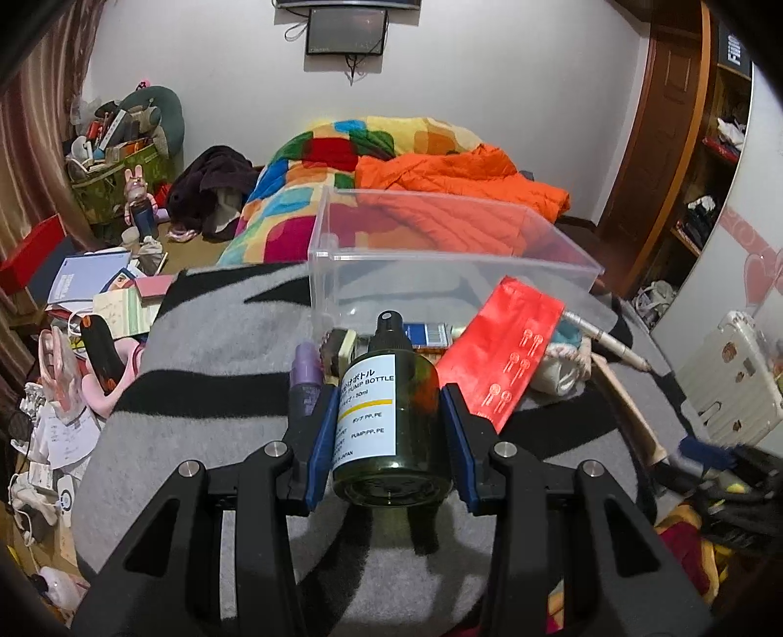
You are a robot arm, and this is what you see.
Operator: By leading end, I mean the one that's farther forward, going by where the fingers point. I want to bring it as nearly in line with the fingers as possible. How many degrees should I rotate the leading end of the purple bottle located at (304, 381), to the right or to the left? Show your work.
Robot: Ends: upper (310, 341); lower (300, 422)
Axis, lower to upper (right, down, forward): (-0.13, -0.53, 0.84)
Fingers: (-0.01, -0.27, 0.96)
Result: Turn it right by 8°.
